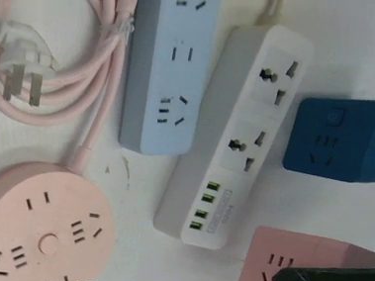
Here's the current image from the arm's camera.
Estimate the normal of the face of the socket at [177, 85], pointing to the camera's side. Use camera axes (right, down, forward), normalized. x=0.66, y=0.18, z=-0.73
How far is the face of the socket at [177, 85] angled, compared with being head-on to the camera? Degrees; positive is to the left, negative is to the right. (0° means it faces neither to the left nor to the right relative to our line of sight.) -40
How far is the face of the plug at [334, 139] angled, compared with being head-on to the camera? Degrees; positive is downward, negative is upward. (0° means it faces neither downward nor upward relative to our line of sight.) -5
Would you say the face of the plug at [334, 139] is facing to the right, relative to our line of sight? No
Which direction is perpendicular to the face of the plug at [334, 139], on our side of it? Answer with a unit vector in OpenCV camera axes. x=-0.73, y=-0.07, z=-0.68
